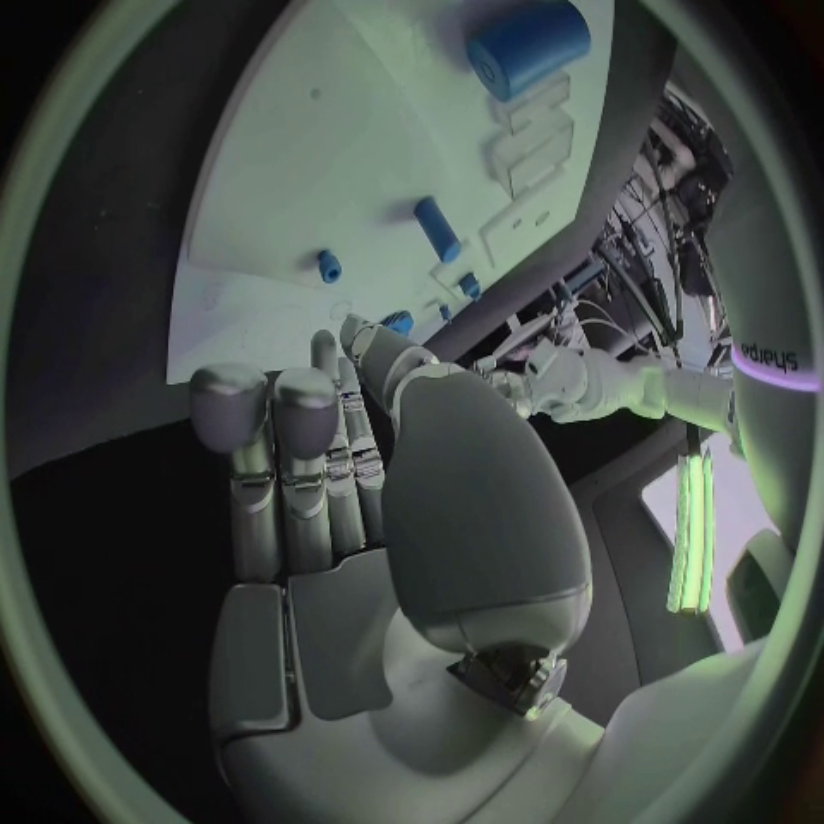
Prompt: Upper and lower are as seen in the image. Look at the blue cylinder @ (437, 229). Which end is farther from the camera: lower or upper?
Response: upper

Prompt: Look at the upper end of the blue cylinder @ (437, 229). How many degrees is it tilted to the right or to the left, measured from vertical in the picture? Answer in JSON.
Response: {"direction": "left", "degrees": 31}

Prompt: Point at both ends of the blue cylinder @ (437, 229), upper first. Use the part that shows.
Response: (420, 201) and (454, 258)

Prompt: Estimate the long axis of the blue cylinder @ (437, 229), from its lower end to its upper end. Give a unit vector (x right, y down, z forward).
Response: (-0.46, -0.88, 0.07)

